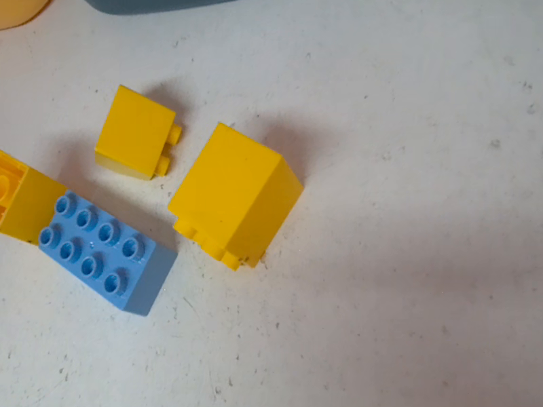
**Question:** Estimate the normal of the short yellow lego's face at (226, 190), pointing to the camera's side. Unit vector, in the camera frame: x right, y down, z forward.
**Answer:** [-0.33, -0.33, -0.88]

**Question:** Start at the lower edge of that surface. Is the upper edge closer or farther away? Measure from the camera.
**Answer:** farther away

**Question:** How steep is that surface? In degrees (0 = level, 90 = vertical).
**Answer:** 1°

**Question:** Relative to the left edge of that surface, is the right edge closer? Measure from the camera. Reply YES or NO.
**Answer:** YES

